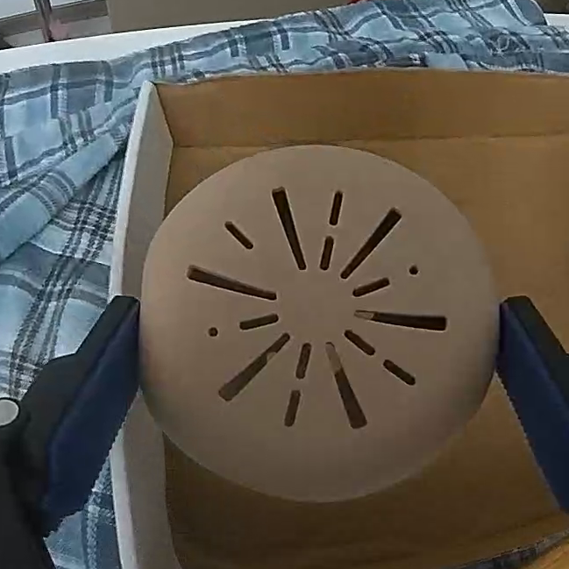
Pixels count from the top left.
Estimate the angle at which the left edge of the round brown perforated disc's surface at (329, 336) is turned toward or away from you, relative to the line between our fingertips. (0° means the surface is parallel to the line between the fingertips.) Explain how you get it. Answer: Normal (right, down, forward): x=-0.04, y=-0.33, z=-0.94
Line between the fingertips: x=1.00, y=0.01, z=-0.06
Result: 0°
